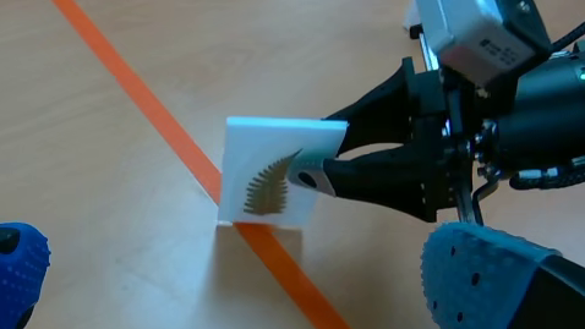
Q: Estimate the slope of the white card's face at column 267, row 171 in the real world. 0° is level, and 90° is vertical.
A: 85 deg.
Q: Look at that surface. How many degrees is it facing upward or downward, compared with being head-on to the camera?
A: Down by 48 deg.
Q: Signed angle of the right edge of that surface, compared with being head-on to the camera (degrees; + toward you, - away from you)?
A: -3
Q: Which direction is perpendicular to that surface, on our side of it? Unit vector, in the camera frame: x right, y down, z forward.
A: x=0.07, y=0.73, z=-0.68
